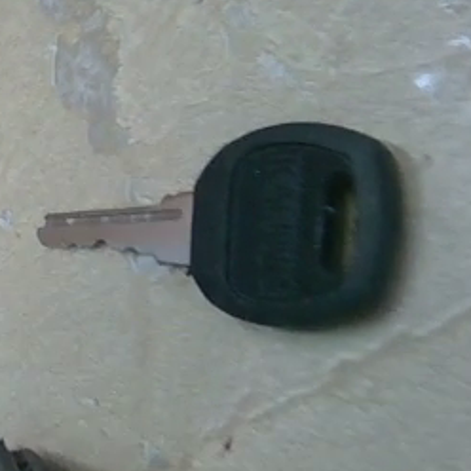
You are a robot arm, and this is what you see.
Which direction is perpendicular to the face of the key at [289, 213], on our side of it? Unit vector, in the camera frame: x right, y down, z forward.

x=-0.44, y=-0.12, z=-0.89

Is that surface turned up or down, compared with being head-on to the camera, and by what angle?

9 degrees up.

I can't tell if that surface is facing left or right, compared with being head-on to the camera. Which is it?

Left.

